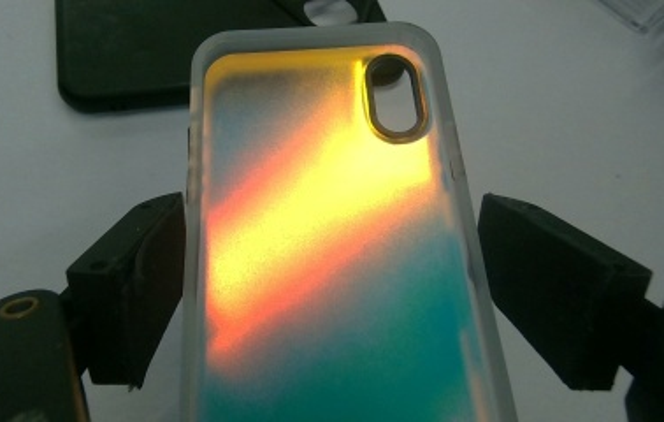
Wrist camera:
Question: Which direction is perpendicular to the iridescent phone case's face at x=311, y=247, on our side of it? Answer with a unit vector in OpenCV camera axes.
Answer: (0.08, -0.28, -0.96)

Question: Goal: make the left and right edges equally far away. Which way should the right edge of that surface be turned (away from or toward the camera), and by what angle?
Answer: Turn it toward the camera by 2°.

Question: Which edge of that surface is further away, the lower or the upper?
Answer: The upper edge.

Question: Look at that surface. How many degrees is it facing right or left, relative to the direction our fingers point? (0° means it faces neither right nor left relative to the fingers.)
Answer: Left by 2°.

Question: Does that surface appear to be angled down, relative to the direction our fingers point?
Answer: No.

